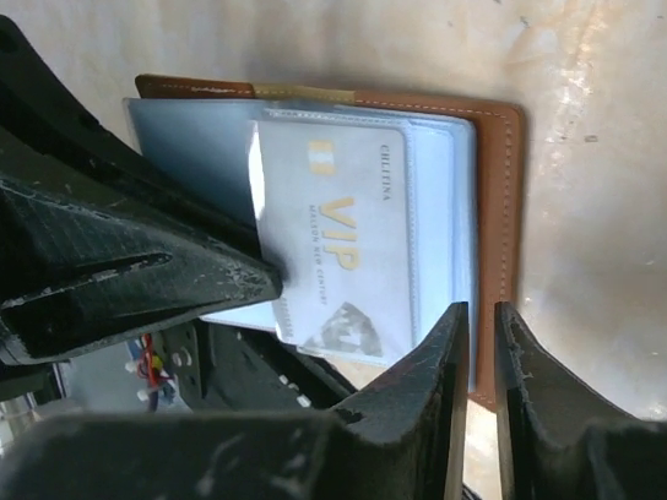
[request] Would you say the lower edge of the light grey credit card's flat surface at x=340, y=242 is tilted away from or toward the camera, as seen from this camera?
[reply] away
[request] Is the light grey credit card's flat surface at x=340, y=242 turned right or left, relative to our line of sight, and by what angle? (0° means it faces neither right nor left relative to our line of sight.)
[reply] 32° left
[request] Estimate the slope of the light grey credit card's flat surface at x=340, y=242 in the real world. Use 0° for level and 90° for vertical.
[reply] 23°
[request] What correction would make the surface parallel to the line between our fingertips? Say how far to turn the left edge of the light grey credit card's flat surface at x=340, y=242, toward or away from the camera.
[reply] turn it 15° toward the camera
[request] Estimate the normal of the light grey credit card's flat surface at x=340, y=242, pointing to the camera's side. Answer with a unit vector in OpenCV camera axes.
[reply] (-0.50, 0.40, -0.77)
